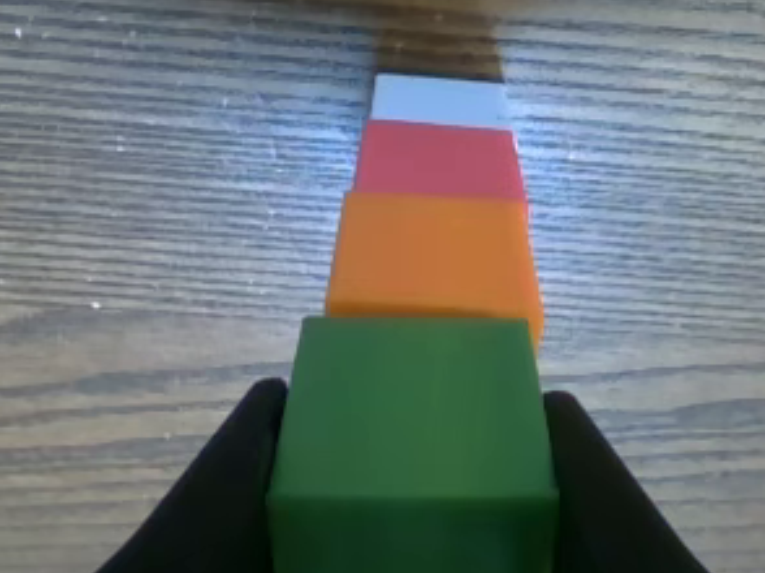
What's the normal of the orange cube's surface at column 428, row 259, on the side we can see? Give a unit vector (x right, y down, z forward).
x=0.04, y=-0.76, z=-0.65

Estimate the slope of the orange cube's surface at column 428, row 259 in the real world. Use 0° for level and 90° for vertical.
84 degrees

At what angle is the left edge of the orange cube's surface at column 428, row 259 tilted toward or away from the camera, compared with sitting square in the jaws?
toward by 2 degrees

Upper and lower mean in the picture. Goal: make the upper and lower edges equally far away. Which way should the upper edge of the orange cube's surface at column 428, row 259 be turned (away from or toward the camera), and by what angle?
turn it toward the camera by 52 degrees

